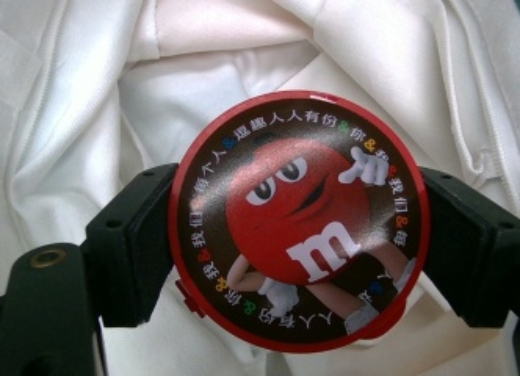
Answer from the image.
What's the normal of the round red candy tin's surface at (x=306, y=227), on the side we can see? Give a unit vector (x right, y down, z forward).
(-0.02, -0.10, -1.00)
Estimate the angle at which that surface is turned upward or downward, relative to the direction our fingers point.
23° upward
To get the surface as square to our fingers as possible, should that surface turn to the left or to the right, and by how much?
Turn it 1° to the left
